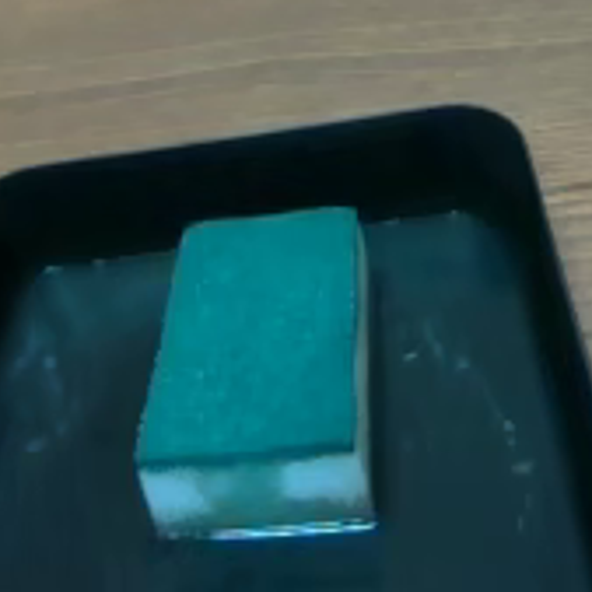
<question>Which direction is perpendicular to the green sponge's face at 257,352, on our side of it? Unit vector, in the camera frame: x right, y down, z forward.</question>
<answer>(-0.17, -0.72, -0.67)</answer>
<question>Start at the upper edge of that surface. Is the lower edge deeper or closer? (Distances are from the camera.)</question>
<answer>closer</answer>
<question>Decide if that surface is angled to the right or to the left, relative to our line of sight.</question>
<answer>to the left</answer>
